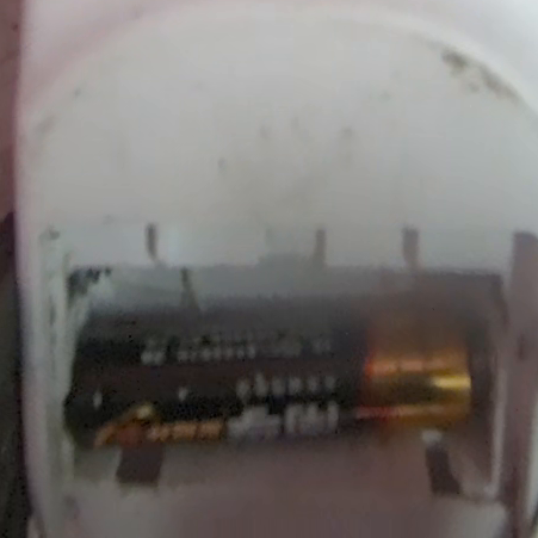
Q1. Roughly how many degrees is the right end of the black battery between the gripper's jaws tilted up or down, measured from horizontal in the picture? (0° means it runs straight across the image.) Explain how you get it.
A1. Ends: right column 487, row 369; left column 66, row 387
Result: Up by 2°.

